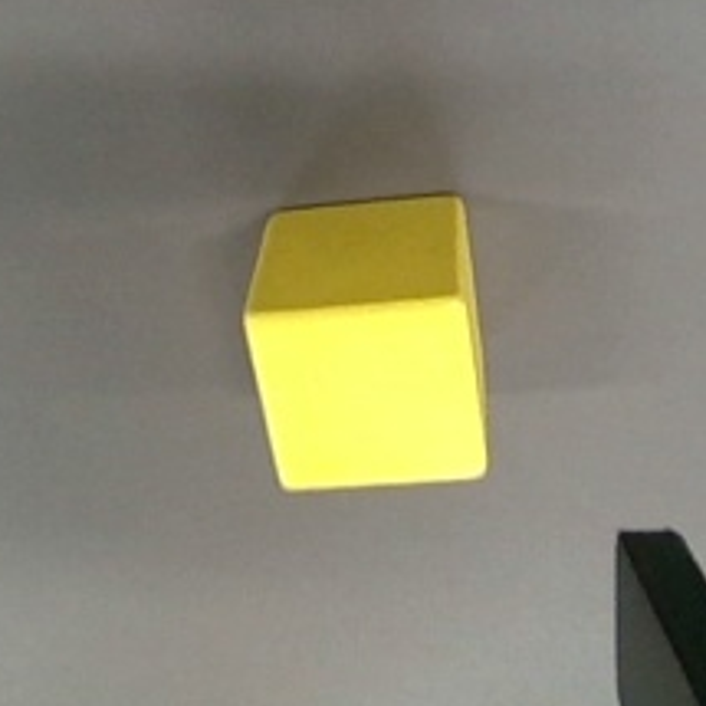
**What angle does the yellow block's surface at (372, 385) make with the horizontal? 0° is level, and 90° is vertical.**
1°.

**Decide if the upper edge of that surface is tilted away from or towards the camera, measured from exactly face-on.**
Towards.

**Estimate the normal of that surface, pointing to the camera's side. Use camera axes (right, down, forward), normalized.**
x=-0.11, y=0.57, z=-0.81

